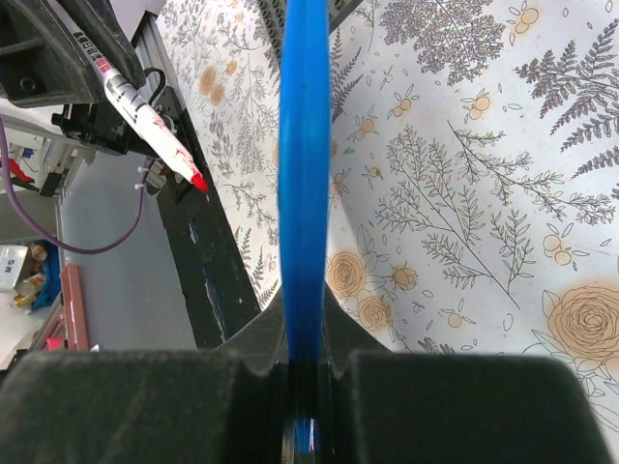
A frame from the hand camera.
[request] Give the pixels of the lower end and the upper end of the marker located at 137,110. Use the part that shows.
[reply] 204,193 and 49,0
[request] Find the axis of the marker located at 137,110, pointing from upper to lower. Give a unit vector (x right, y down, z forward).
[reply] (0.63, 0.71, -0.31)
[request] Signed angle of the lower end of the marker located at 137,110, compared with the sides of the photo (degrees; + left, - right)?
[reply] -39
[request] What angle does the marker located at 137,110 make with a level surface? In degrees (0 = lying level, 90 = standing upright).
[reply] 17°.
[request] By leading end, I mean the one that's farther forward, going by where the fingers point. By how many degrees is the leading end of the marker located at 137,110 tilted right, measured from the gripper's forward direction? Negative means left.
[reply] -41
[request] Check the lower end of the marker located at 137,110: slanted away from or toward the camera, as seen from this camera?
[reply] Toward.
